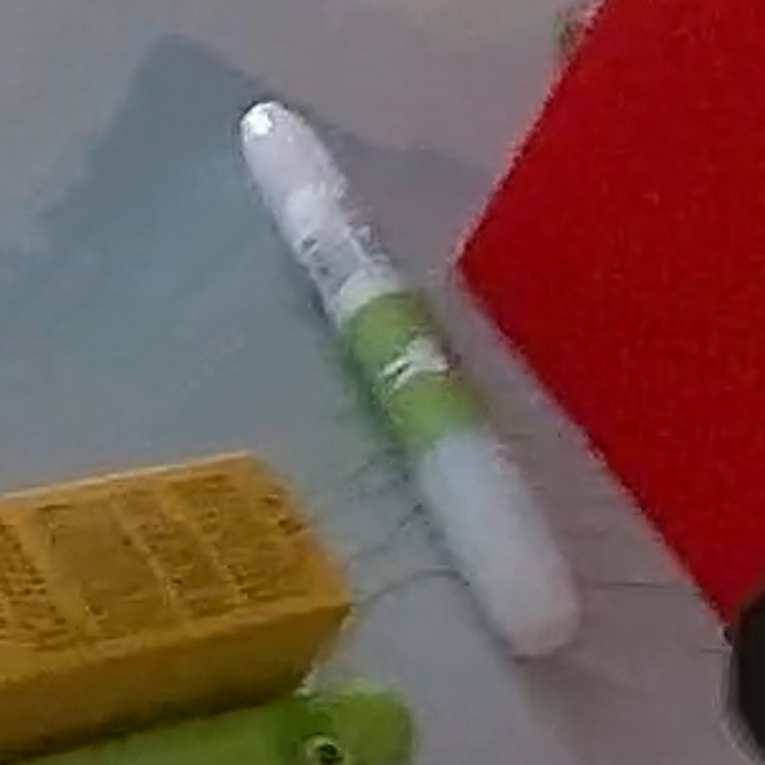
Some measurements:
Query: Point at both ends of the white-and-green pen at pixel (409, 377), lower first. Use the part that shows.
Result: (555, 653) and (251, 108)
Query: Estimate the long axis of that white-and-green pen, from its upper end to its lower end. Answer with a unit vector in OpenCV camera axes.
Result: (0.39, 0.70, -0.60)
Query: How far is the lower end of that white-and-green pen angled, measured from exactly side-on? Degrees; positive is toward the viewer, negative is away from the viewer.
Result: 37
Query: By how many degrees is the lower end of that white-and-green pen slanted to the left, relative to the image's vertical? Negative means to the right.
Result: -29
